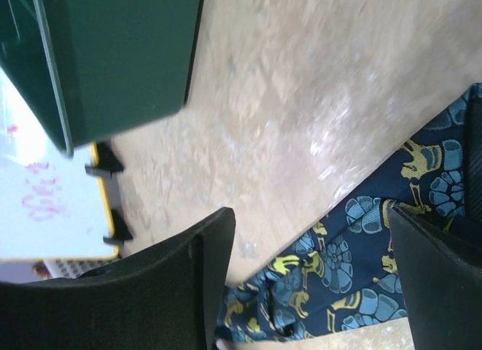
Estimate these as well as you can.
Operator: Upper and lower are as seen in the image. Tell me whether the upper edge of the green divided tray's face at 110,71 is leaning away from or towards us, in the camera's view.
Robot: Towards
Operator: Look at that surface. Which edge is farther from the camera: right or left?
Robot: The right edge
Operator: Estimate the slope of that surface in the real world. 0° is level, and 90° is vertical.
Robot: 84°
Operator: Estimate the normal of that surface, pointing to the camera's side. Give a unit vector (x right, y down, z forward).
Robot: (0.68, 0.66, -0.32)
